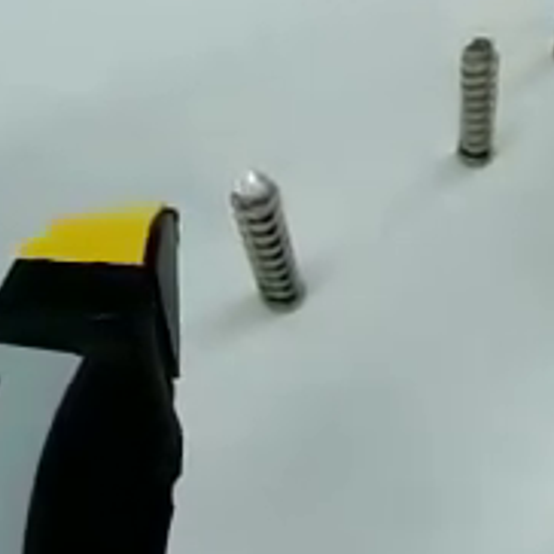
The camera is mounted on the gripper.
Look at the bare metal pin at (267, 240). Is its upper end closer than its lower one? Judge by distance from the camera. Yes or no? yes
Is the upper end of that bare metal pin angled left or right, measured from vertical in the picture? left
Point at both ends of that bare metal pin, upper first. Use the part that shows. (247, 172) and (288, 307)
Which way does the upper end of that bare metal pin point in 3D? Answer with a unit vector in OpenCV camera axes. [-0.17, -0.60, -0.78]
